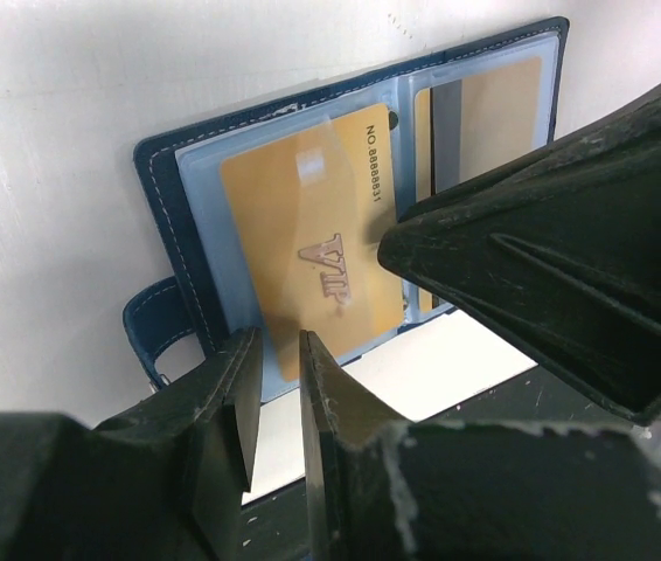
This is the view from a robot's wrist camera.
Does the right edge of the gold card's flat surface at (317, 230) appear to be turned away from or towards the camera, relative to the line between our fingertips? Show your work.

Normal (right, down, forward): (0.51, 0.41, -0.75)
Line between the fingertips: (1.00, 0.01, 0.07)
Result: away

